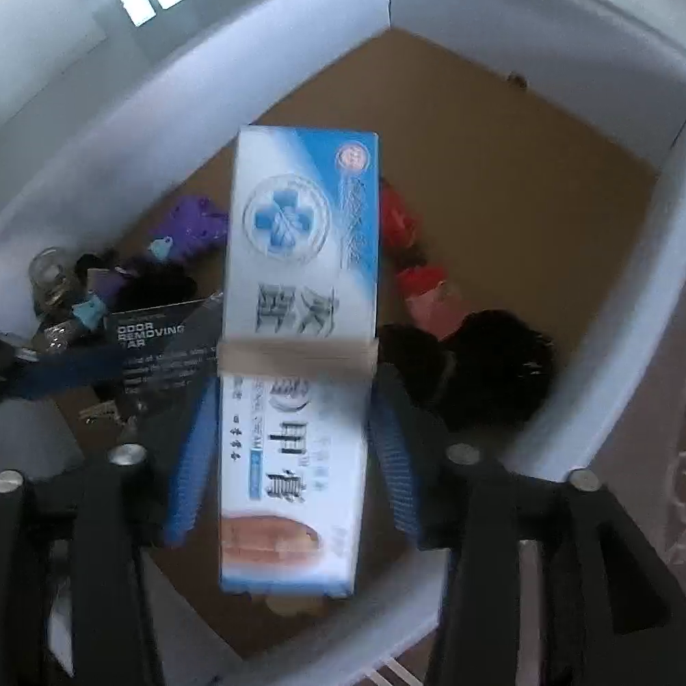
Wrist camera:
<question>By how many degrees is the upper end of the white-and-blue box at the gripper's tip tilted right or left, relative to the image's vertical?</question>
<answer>2 deg right</answer>
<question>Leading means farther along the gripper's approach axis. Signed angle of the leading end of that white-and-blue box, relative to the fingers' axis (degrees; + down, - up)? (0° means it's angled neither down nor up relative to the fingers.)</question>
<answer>-63</answer>
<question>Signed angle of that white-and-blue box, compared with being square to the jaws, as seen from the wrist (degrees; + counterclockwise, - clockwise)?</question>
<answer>-3</answer>
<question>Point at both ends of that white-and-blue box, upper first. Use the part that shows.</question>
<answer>307,127 and 288,594</answer>
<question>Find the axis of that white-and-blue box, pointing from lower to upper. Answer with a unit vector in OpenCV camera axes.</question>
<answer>x=0.03, y=-1.00, z=0.03</answer>
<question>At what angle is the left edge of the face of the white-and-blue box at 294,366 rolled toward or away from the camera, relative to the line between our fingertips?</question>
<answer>0 deg</answer>
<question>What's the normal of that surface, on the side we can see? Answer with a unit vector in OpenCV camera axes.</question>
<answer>x=0.13, y=-0.03, z=-0.99</answer>
